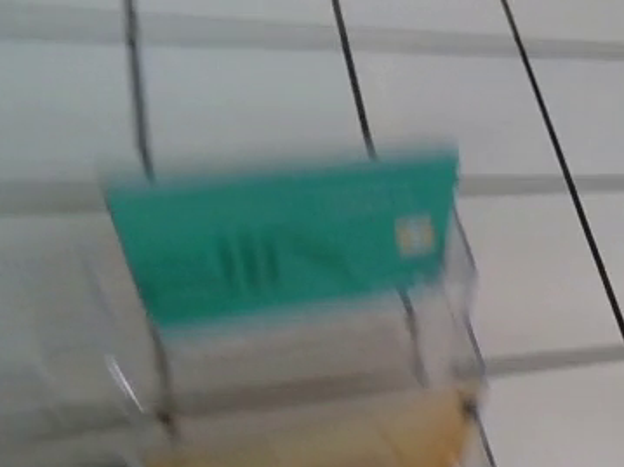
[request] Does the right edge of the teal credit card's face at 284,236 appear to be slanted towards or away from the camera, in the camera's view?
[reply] Away
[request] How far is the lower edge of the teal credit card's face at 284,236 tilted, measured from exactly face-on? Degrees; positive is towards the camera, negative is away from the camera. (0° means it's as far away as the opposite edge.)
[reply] -35
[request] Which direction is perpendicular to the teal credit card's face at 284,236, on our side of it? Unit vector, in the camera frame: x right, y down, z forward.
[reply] [0.22, 0.56, -0.80]
